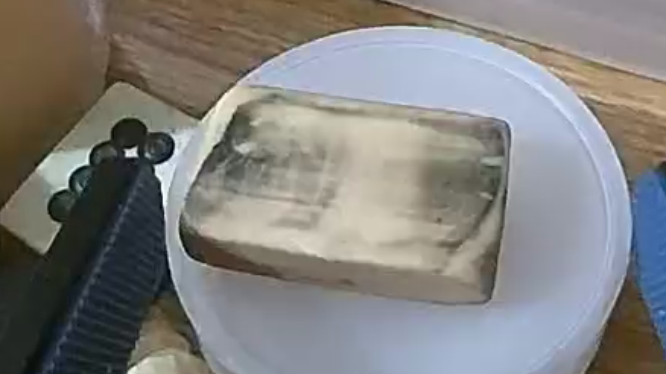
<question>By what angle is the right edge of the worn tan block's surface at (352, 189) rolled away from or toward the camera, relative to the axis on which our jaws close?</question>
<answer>4 degrees toward.</answer>
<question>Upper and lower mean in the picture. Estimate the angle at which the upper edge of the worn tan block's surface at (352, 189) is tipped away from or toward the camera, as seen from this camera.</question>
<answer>32 degrees away.</answer>
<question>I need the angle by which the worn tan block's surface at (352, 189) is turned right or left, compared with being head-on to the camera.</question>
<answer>6 degrees left.</answer>
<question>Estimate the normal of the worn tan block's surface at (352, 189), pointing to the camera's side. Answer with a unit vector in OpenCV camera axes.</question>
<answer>x=-0.11, y=-0.53, z=-0.84</answer>
